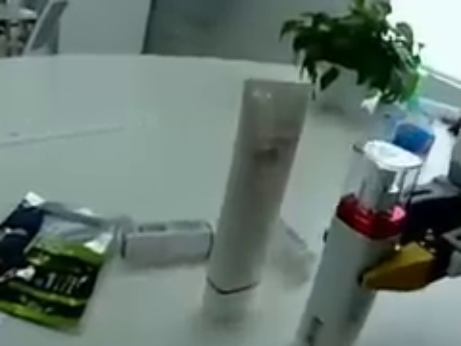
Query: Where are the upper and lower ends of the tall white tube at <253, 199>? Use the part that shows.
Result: <283, 78> and <221, 320>
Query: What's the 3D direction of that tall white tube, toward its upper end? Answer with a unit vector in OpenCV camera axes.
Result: x=0.20, y=-0.90, z=-0.40
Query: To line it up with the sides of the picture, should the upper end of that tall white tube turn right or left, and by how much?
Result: turn it left by 14 deg
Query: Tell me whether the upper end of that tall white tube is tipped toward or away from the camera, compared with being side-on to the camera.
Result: toward
